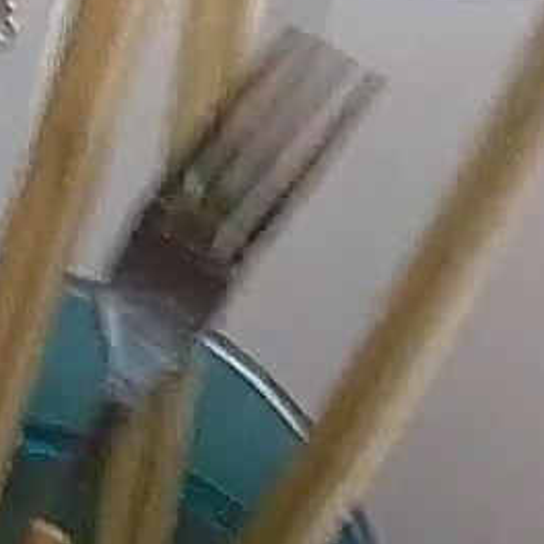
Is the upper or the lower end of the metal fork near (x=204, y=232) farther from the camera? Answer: Lower
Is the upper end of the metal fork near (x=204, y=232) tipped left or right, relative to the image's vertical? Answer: Right
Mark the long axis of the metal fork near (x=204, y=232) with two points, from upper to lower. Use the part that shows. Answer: (x=324, y=40) and (x=82, y=424)
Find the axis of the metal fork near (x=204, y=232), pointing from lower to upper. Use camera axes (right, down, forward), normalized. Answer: (0.53, -0.81, -0.25)
